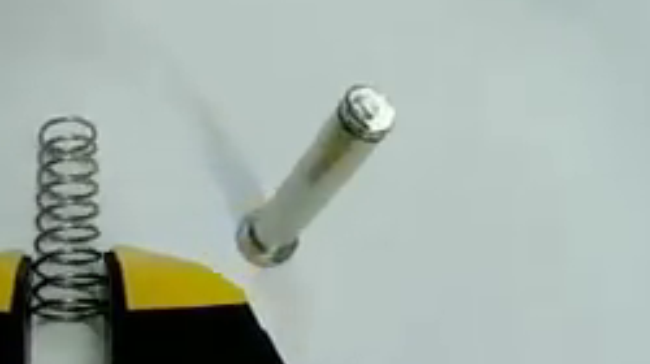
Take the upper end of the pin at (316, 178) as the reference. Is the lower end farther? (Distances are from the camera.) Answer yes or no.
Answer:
yes
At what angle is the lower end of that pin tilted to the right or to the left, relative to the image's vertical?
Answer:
40 degrees left
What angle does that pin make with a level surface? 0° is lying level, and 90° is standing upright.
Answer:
88 degrees
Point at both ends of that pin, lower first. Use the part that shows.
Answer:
(245, 257) and (381, 94)
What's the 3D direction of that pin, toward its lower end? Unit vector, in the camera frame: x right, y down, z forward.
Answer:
(-0.43, 0.48, 0.76)
